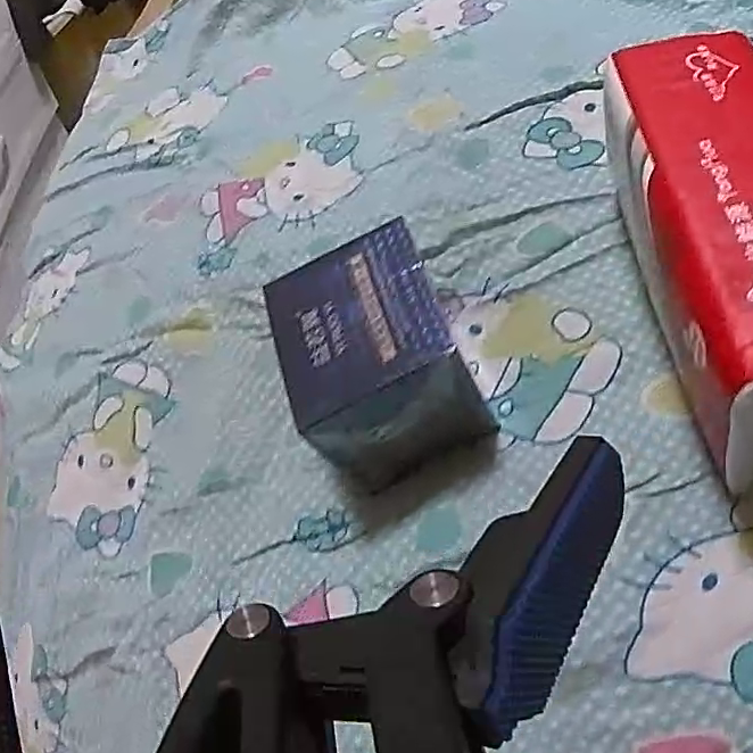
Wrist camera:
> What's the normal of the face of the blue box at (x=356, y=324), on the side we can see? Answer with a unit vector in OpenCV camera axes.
x=-0.36, y=-0.43, z=-0.83
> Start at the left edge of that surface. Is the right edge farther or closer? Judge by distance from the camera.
closer
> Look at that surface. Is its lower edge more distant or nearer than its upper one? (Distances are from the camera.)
nearer
